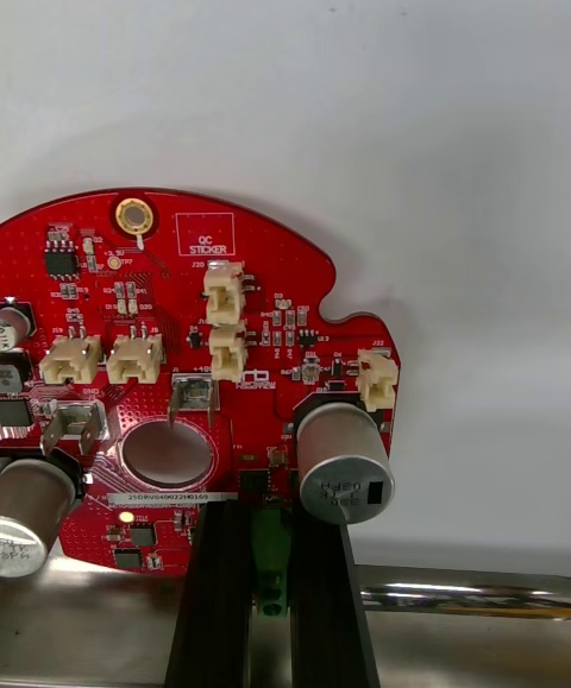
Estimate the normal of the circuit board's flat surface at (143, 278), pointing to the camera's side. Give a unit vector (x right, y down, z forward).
[0.07, 0.48, -0.88]
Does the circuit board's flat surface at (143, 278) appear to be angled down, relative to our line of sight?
Yes.
